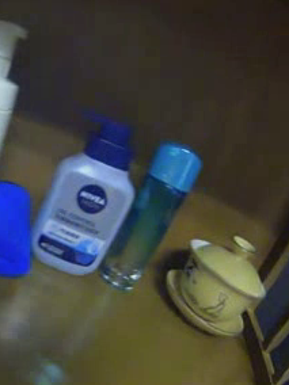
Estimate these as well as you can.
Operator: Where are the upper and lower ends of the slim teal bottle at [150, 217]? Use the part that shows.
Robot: [182, 144] and [110, 287]
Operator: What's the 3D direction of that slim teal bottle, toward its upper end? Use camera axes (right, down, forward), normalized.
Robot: x=0.41, y=-0.86, z=-0.30
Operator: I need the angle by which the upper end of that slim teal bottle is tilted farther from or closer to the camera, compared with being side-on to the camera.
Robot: Closer to the camera by 21°
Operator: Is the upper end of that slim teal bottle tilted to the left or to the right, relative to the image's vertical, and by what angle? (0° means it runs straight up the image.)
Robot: To the right by 27°
